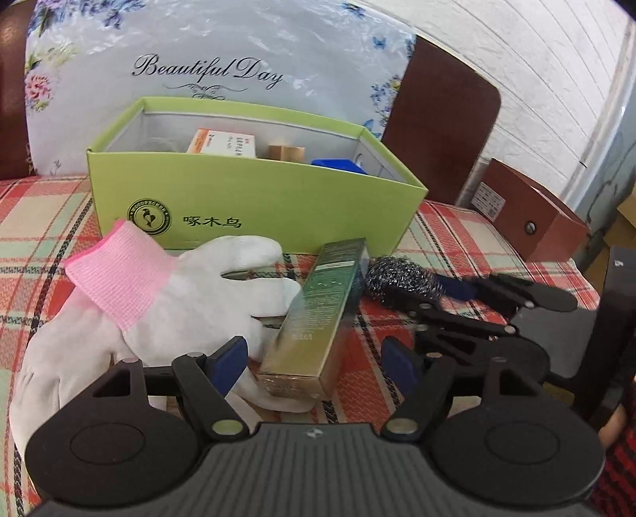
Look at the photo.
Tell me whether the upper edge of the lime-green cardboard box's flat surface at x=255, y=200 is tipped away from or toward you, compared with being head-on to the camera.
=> Toward
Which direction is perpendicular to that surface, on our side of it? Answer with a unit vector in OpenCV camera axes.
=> [0.24, 0.71, -0.67]
